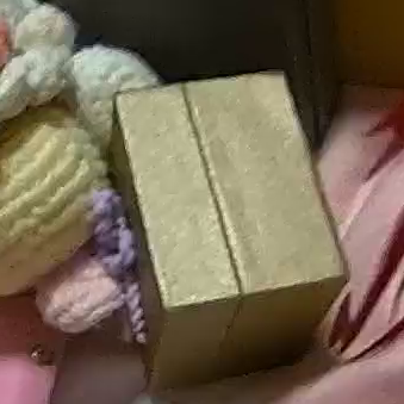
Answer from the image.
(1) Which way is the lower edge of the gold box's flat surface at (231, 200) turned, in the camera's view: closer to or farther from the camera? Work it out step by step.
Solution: Normal (right, down, forward): (0.09, -0.50, -0.86)
Result: closer
